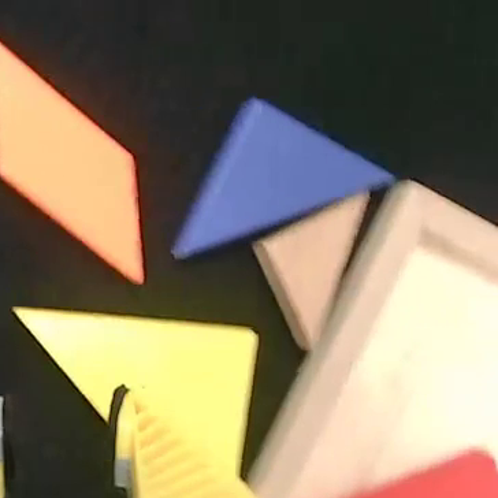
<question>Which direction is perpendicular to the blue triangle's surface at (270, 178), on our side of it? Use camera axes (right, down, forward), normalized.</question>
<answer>[0.43, 0.02, -0.90]</answer>
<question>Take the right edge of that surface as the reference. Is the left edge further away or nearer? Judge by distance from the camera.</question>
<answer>nearer</answer>
